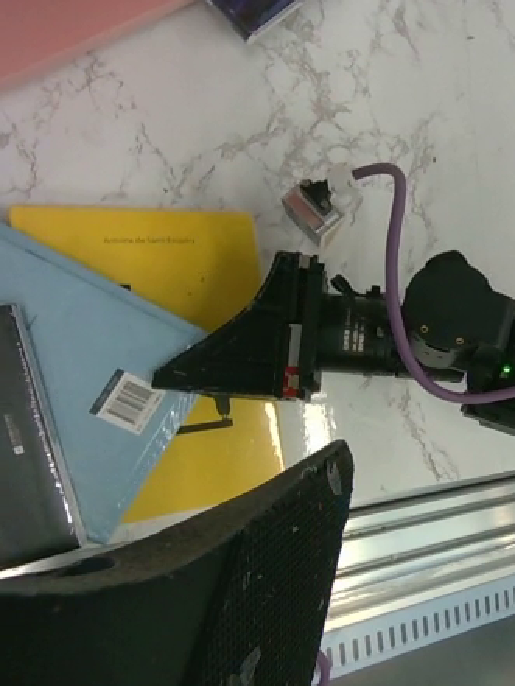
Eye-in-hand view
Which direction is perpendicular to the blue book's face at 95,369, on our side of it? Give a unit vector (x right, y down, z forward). [0.10, -0.11, -0.99]
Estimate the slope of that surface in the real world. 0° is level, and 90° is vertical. 6°
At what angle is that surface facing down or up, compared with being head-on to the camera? 4° up
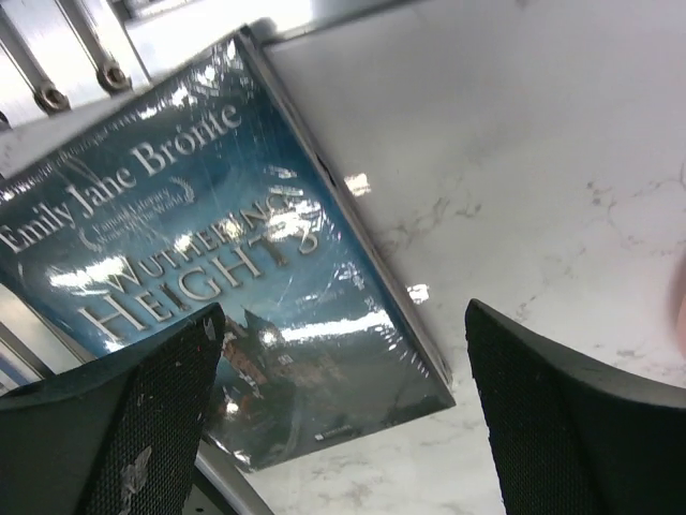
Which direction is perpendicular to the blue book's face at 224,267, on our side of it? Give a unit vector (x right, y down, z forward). [0.03, 0.56, -0.83]
